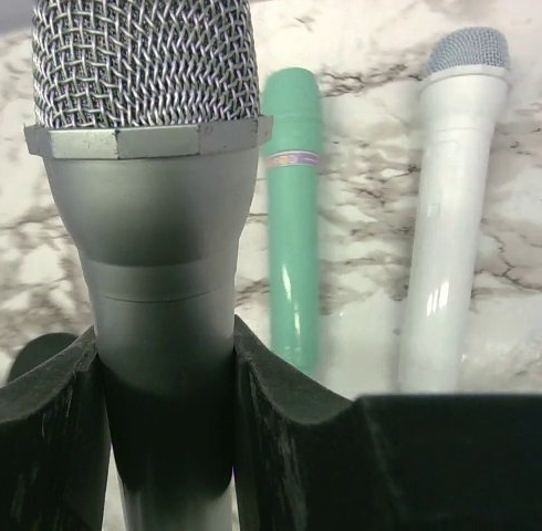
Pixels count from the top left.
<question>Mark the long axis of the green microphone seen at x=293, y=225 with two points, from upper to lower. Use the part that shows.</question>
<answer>x=293, y=67 and x=293, y=374</answer>
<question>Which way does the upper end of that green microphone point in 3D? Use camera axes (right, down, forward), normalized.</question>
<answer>[0.01, -1.00, 0.08]</answer>
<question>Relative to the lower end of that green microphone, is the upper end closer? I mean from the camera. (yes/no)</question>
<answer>No.</answer>
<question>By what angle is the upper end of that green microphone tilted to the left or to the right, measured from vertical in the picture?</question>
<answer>0 degrees.</answer>
